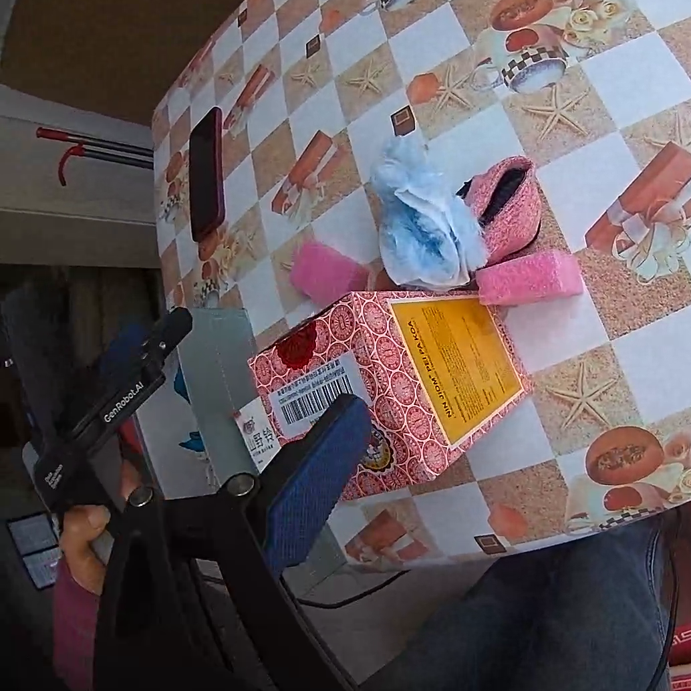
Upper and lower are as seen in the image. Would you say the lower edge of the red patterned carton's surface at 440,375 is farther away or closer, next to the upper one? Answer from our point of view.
Closer

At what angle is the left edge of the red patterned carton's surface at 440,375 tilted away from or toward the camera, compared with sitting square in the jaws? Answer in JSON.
{"direction": "toward", "degrees": 62}

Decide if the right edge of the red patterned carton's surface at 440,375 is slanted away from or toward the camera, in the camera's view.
Away

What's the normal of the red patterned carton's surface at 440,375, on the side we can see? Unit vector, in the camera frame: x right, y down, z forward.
[0.67, -0.34, -0.66]

